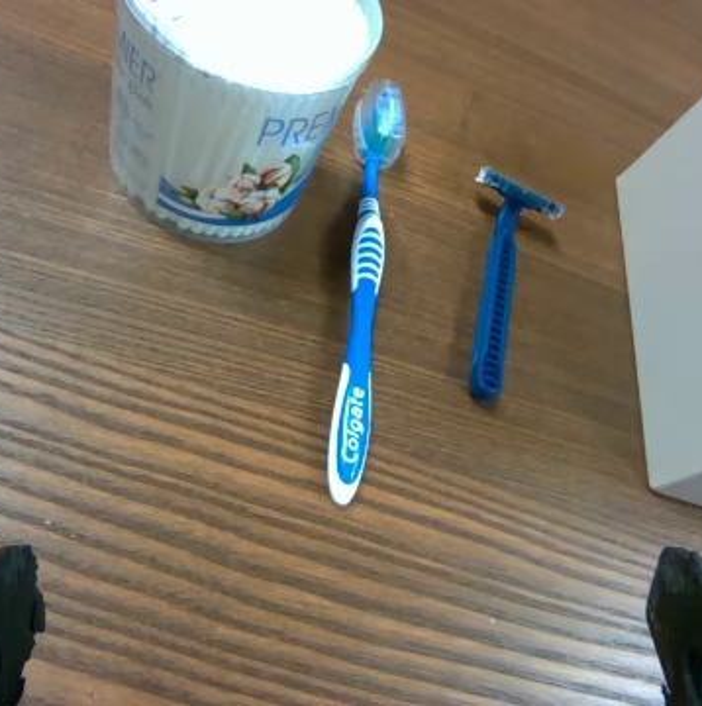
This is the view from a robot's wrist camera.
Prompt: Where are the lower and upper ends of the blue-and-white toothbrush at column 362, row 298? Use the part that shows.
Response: column 344, row 505 and column 382, row 80

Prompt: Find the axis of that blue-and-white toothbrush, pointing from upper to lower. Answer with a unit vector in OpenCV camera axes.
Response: [-0.08, 0.87, -0.49]

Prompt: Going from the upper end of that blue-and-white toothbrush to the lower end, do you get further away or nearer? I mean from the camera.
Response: nearer

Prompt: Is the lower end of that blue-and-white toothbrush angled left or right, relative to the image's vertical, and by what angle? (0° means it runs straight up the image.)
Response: 5° left

